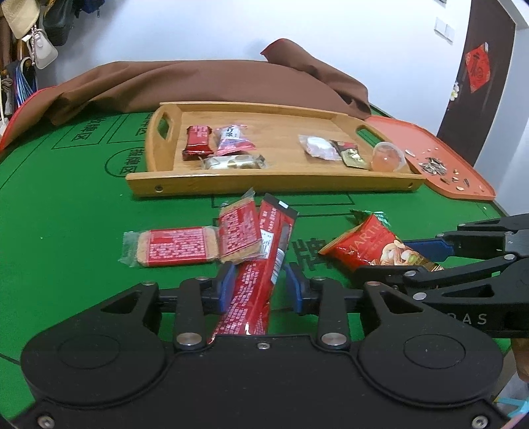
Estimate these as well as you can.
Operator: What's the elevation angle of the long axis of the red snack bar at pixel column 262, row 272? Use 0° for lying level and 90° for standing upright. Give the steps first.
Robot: Ends: upper column 285, row 199; lower column 238, row 345
Axis, lower to upper (right, down, forward): x=0.23, y=-0.59, z=0.78
Up: x=0.13, y=-0.73, z=-0.67
Result: 3°
